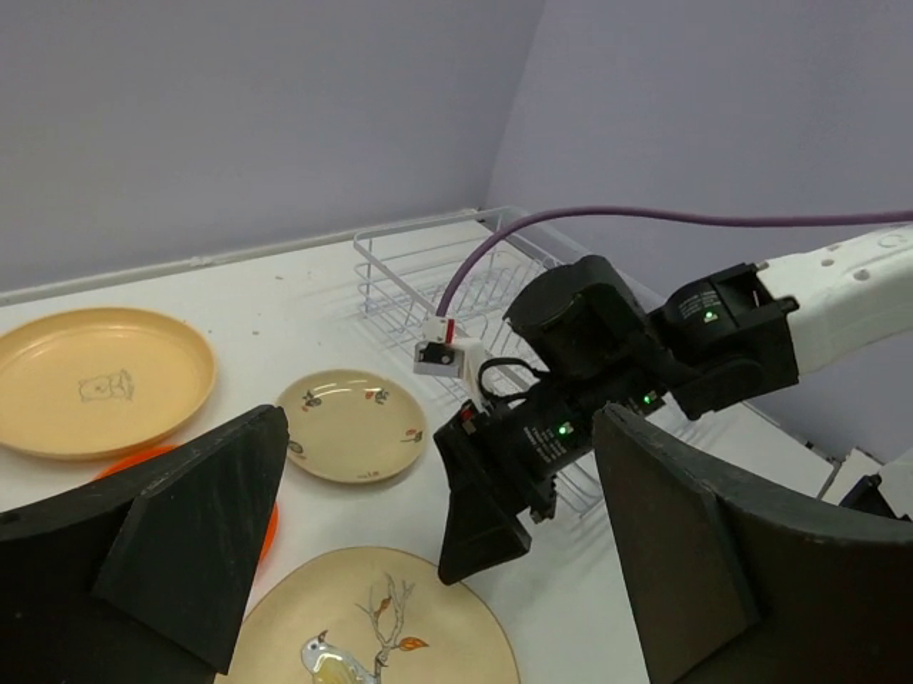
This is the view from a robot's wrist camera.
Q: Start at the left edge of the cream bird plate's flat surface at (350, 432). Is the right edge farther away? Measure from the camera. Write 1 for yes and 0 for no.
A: 1
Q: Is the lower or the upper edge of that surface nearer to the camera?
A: Lower.
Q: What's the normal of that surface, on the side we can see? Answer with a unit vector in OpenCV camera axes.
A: [0.24, -0.77, -0.59]
